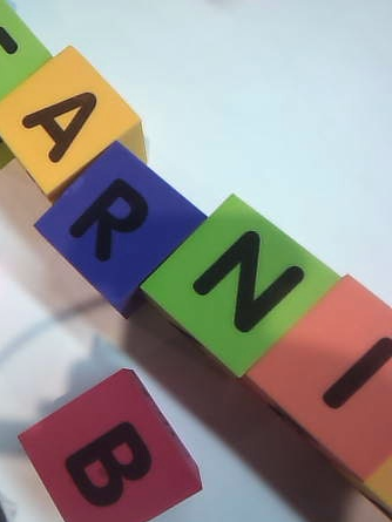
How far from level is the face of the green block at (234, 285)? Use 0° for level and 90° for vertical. 3 deg
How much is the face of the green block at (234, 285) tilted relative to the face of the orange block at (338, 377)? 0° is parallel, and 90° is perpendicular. 3 deg
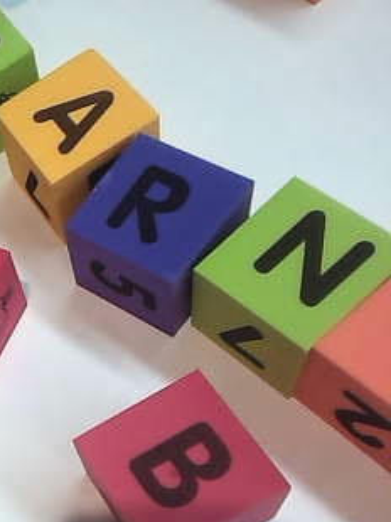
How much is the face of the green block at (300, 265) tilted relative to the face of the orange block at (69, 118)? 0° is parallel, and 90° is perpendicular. 0 deg
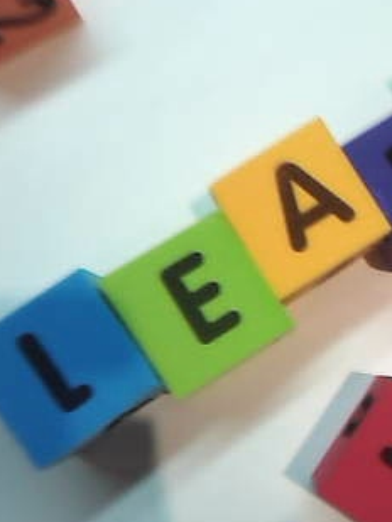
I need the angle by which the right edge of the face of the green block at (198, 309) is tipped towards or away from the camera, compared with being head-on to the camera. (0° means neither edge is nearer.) 6 deg towards
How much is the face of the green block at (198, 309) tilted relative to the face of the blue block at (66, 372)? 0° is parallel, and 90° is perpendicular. 1 deg
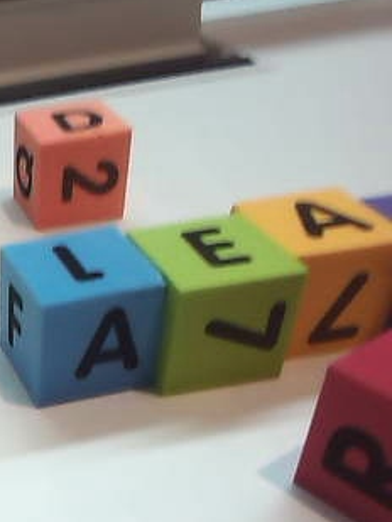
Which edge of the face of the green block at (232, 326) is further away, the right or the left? Right
